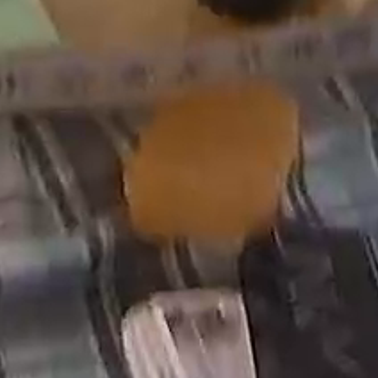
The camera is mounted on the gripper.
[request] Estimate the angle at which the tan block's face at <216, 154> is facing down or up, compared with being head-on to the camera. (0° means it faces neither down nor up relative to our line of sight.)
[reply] Up by 46°
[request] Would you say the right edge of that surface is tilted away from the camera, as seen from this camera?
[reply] Yes
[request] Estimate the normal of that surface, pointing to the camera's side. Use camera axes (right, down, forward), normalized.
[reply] (0.10, -0.69, -0.72)
